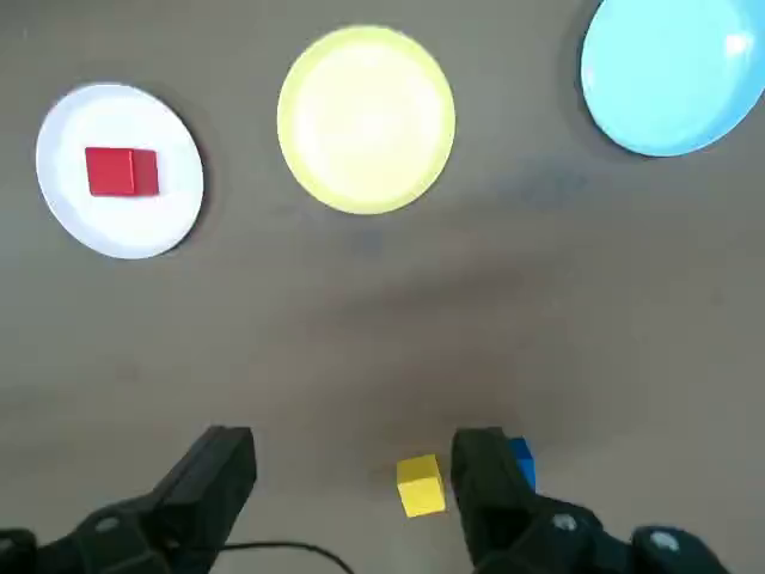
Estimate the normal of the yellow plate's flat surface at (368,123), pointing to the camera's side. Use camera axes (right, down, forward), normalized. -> x=-0.04, y=0.23, z=-0.97
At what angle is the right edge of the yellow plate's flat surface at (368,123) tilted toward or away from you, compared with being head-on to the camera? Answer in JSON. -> {"direction": "toward", "degrees": 4}
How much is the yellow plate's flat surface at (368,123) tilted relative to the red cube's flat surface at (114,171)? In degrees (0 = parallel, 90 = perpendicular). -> 1 degree.
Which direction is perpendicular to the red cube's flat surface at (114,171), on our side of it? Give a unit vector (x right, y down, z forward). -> x=-0.03, y=0.24, z=-0.97
